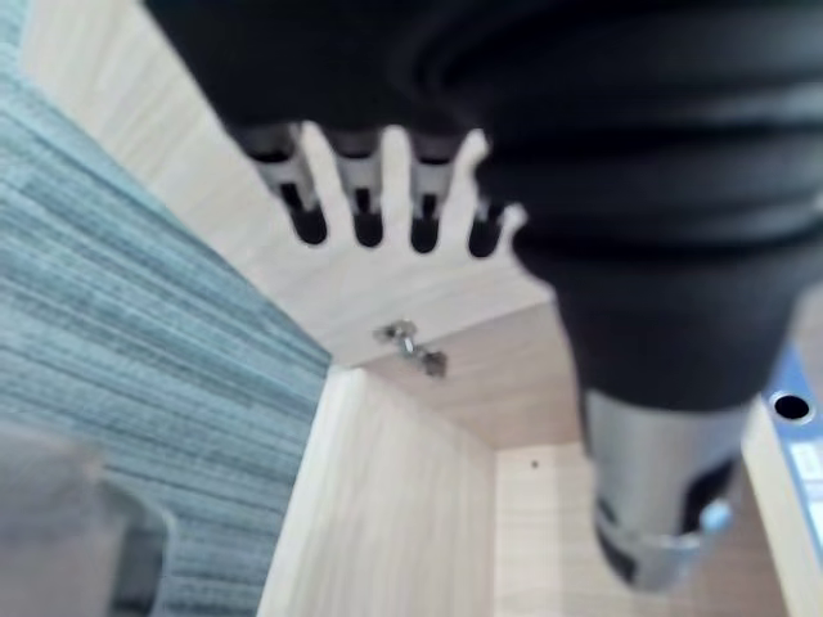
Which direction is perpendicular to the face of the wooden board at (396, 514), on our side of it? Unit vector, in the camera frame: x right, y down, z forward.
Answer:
[0.72, -0.30, -0.63]
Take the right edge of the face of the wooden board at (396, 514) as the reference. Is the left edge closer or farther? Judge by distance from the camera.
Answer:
Closer
